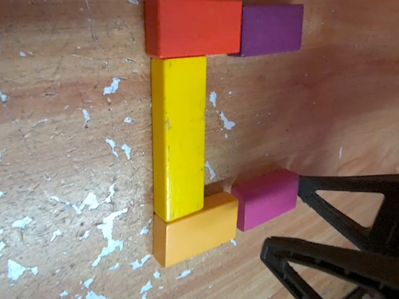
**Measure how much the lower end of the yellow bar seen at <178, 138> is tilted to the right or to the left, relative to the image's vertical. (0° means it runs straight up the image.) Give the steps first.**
Ends: lower <177, 221>; upper <179, 57>
Result: 1 degree to the left

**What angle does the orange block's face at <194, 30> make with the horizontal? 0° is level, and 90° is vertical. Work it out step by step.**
Normal (right, down, forward): x=0.62, y=0.25, z=-0.74
Up: x=0.64, y=0.26, z=-0.72
Result: 1 degree

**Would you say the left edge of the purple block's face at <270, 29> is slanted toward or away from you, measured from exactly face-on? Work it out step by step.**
Normal (right, down, forward): x=0.63, y=0.27, z=-0.73
Result: toward me

